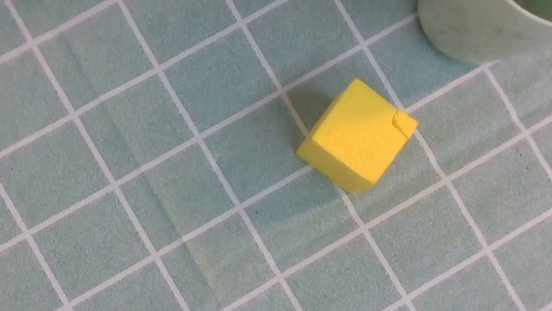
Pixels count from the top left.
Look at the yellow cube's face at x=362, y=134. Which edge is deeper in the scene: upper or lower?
upper
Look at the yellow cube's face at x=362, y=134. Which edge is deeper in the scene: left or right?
right
